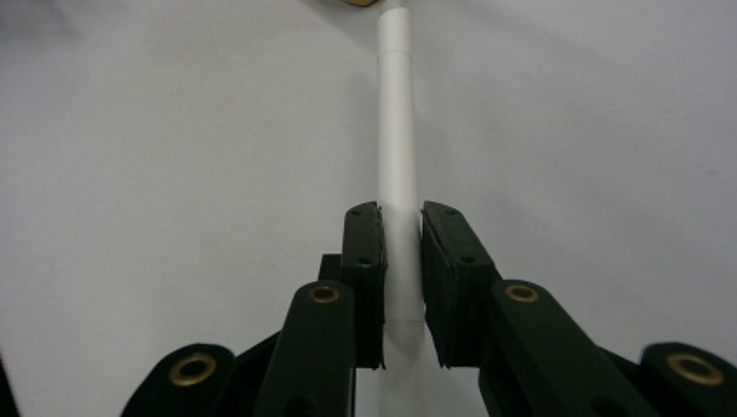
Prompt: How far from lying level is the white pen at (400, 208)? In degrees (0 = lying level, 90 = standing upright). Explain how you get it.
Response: Ends: upper (391, 0); lower (409, 416)
Axis, lower to upper (right, down, forward): x=-0.01, y=-0.94, z=0.35
Up: x=-0.14, y=-0.40, z=-0.91
Result: 3 deg

